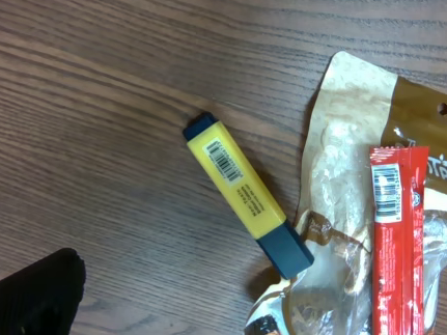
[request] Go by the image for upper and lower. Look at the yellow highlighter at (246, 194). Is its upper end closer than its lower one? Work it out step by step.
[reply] Ends: upper (196, 118); lower (299, 272)
Axis, lower to upper (right, down, forward): [-0.55, -0.83, -0.08]
Result: yes
